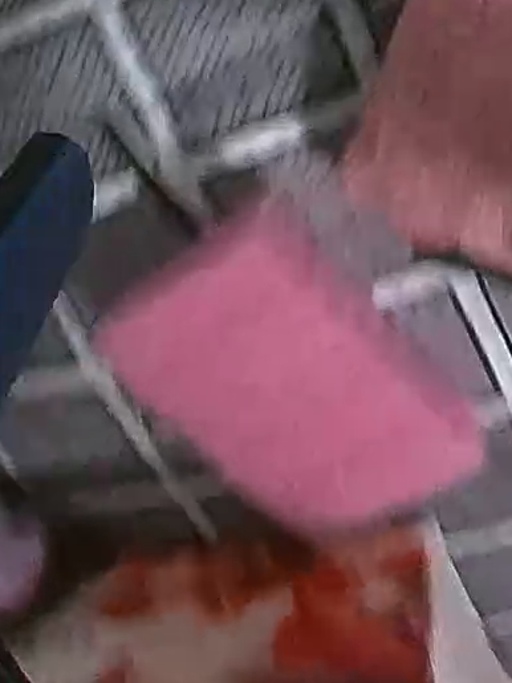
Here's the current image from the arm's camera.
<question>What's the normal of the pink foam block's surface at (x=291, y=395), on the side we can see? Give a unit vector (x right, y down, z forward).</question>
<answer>x=-0.18, y=0.54, z=-0.82</answer>
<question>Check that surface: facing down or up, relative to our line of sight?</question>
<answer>down</answer>
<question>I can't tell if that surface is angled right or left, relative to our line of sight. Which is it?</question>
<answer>left</answer>
